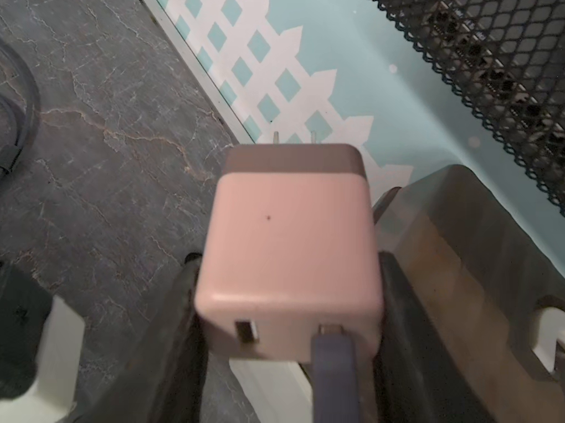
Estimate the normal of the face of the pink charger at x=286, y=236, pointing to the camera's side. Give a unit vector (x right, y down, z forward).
(-0.07, -0.54, -0.84)

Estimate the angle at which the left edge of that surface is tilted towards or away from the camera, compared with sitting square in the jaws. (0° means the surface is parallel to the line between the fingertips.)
4° away.

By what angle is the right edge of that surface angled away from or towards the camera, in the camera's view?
4° towards.

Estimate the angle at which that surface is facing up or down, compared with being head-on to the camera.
30° up.

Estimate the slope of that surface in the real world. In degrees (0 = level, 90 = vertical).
33°.

